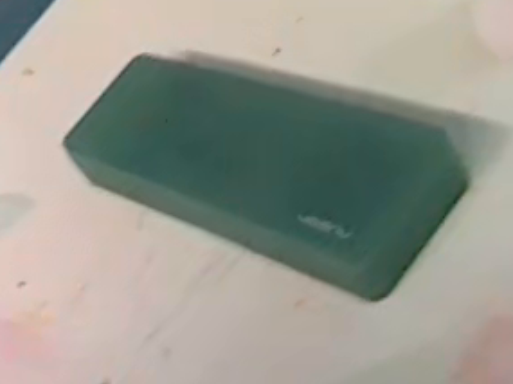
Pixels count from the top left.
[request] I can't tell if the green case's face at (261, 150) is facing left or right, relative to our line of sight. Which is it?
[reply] Left.
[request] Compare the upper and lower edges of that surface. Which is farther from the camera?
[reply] Upper.
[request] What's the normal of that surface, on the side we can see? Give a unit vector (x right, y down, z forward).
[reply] (-0.45, -0.60, -0.66)
